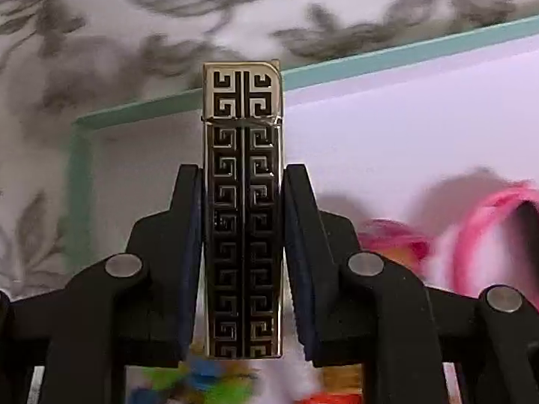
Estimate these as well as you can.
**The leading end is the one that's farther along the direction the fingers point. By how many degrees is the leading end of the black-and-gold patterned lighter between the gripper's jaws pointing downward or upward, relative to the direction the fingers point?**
66° upward.

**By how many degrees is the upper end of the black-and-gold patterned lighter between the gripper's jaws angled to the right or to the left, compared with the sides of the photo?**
1° to the right.

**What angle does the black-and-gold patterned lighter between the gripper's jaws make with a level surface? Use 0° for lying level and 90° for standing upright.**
15°.

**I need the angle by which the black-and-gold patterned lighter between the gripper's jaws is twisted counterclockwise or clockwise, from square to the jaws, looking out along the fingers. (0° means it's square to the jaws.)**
1° clockwise.

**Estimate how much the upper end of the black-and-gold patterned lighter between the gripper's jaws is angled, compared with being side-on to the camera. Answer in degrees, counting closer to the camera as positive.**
11

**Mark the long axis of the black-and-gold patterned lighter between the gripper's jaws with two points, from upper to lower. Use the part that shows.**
(244,61) and (238,362)

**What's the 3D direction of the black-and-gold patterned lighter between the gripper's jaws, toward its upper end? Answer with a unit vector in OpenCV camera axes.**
x=0.02, y=-0.99, z=-0.15

